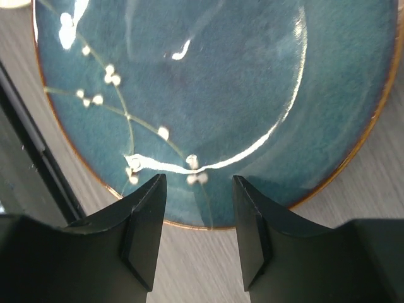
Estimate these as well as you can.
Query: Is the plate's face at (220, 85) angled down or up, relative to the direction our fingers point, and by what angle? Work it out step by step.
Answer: Normal (right, down, forward): x=-0.39, y=0.26, z=-0.88
Fingers: x=0.01, y=-0.77, z=0.64
Result: 33° up
